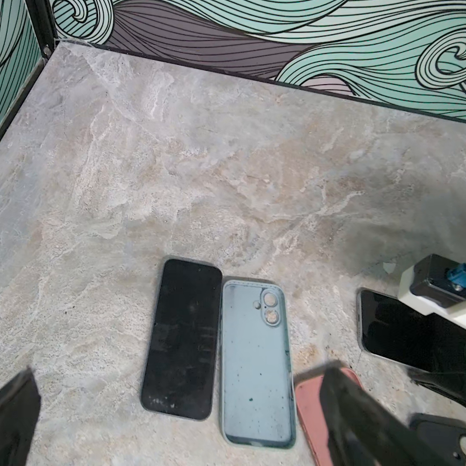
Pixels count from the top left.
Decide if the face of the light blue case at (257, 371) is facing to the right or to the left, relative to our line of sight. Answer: To the right.
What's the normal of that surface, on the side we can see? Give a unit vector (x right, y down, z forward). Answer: [0.25, -0.45, -0.86]
